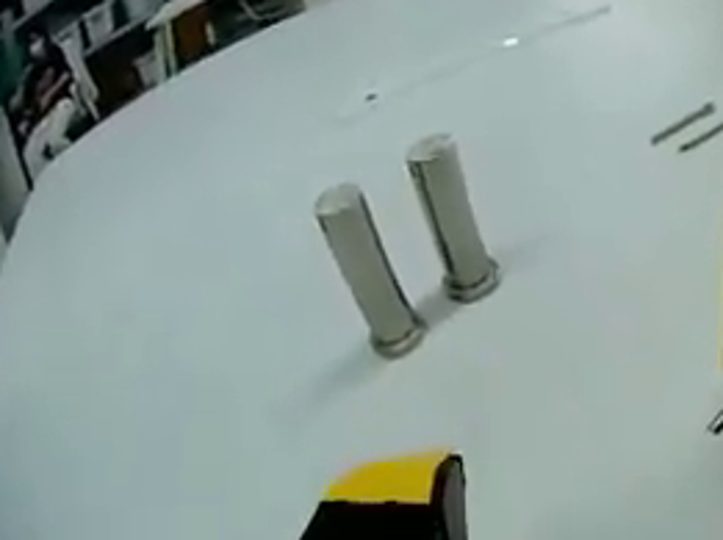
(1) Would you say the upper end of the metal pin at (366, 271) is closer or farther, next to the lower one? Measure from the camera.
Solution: closer
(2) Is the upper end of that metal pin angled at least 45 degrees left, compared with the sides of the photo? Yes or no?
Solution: no
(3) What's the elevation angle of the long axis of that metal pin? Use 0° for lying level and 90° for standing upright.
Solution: 88 degrees
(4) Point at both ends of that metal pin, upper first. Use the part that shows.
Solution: (331, 188) and (407, 351)
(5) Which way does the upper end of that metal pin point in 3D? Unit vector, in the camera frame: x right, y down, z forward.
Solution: x=-0.39, y=-0.77, z=-0.51
